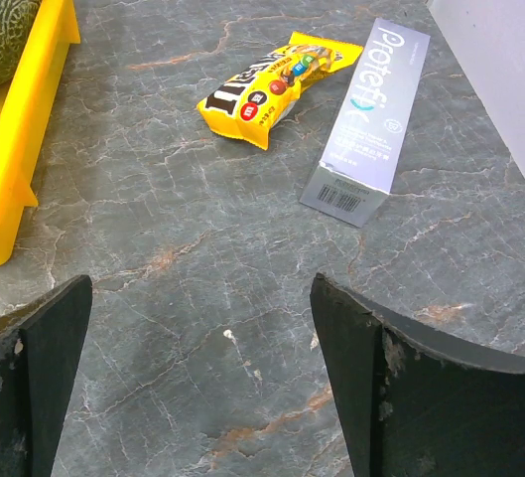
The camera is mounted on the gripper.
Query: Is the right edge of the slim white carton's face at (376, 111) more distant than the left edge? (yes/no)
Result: Yes.
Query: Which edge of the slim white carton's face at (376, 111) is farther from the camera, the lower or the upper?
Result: Upper.
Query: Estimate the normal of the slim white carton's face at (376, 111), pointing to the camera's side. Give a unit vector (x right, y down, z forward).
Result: [0.22, -0.47, -0.85]
